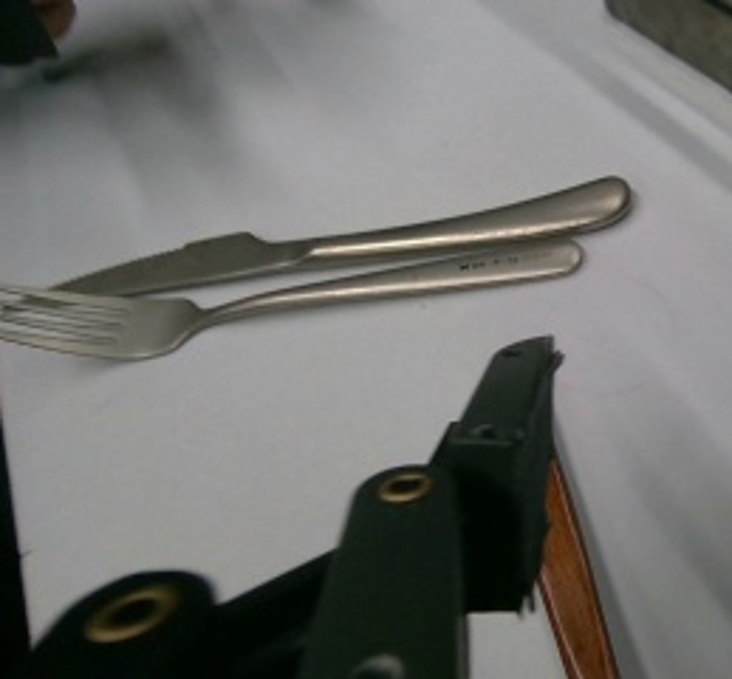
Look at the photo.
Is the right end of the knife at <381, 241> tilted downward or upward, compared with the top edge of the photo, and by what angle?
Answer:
upward by 8 degrees
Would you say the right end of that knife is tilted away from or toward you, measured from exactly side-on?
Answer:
toward me
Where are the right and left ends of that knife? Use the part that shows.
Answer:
<631, 208> and <57, 285>
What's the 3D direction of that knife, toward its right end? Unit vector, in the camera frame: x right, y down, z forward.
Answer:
(0.87, -0.10, -0.49)
